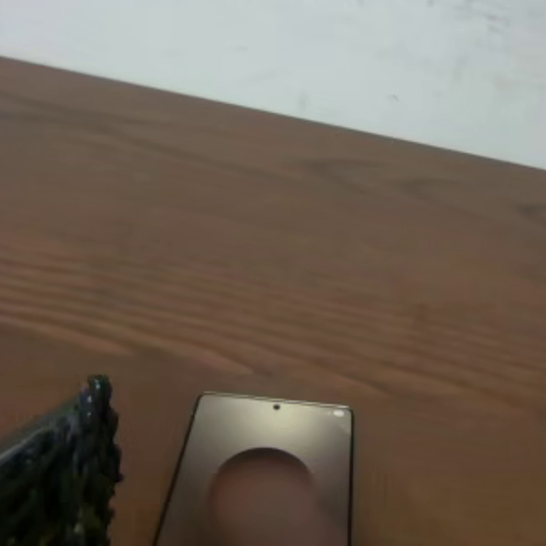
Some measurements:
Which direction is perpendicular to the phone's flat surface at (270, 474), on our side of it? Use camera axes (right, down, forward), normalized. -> x=0.11, y=-0.76, z=-0.64
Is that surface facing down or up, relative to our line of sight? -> up
